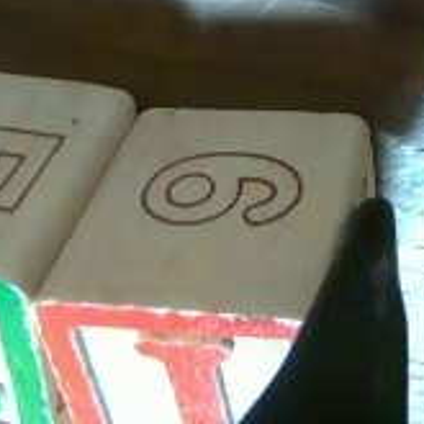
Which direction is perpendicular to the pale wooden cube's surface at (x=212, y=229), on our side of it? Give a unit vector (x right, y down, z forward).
(-0.11, -0.66, -0.74)
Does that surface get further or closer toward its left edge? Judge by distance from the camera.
Further
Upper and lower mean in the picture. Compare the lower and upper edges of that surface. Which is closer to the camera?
Lower
